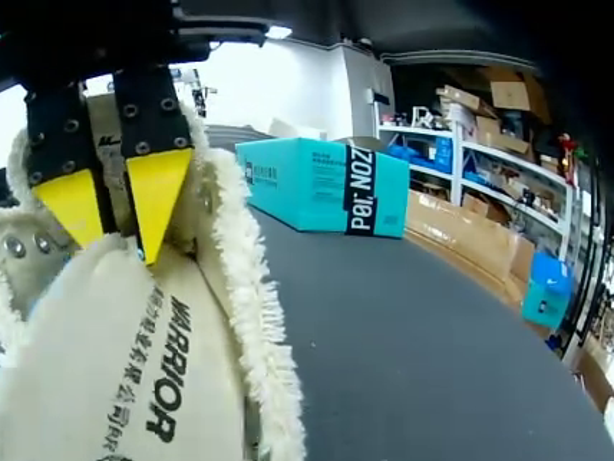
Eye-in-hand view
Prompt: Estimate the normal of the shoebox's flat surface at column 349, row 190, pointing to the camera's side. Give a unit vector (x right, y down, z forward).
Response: x=0.44, y=0.27, z=-0.86

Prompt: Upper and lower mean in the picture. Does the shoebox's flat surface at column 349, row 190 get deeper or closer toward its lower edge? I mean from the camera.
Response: Deeper.

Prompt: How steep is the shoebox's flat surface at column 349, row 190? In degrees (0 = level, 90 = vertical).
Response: 89 degrees.

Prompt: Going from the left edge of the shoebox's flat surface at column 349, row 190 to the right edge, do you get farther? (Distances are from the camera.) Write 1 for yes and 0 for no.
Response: 1

